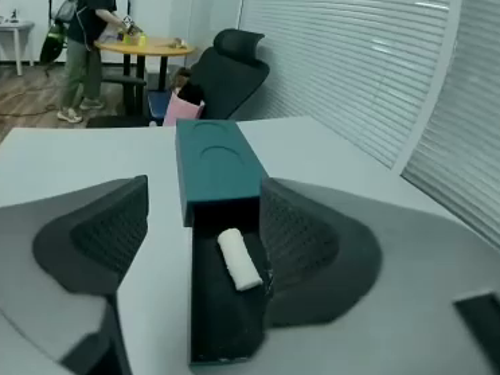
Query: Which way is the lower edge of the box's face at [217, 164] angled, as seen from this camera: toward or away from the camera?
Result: Toward the camera
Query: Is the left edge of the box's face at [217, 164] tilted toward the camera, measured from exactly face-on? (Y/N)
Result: Y
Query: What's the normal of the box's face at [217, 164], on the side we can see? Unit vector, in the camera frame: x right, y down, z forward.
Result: (0.25, -0.68, -0.69)
